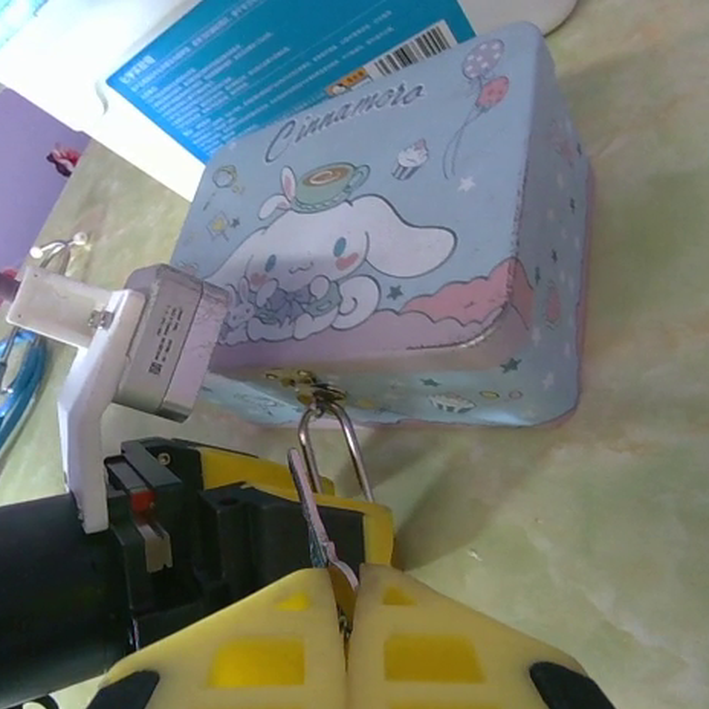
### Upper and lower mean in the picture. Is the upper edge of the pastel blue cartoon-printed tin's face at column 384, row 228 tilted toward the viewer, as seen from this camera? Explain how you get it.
Normal (right, down, forward): [-0.56, -0.41, -0.72]
Result: No.

